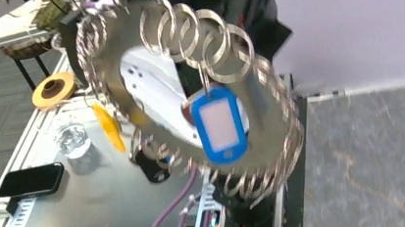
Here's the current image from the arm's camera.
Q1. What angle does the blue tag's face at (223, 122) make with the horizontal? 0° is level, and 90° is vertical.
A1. 87°

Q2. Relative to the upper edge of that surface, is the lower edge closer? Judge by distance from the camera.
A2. no

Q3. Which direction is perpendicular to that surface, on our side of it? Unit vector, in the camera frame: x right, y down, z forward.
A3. x=-0.04, y=0.71, z=-0.70

